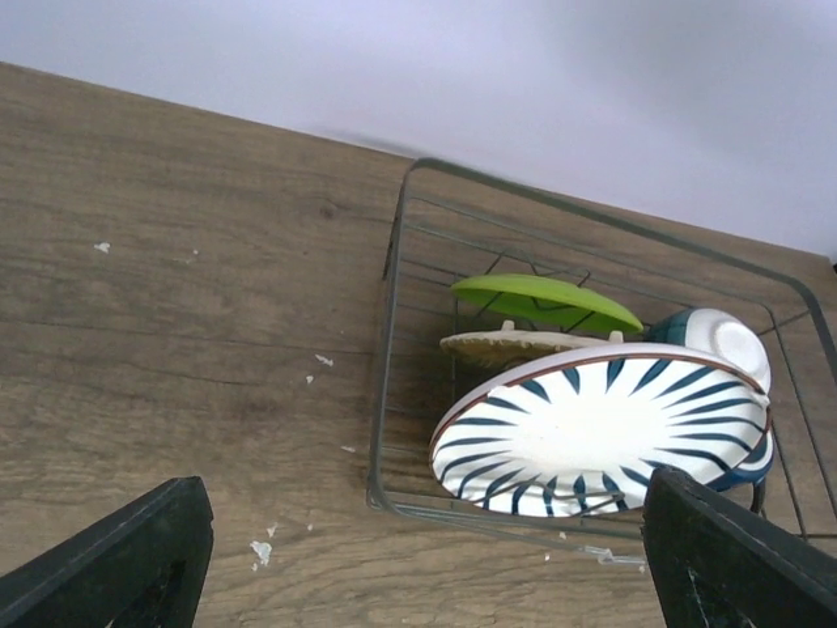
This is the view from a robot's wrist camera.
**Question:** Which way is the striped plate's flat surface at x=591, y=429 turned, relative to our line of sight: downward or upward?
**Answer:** downward

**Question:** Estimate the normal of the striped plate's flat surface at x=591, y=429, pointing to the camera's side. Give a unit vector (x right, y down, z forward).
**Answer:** [0.00, 0.73, -0.68]

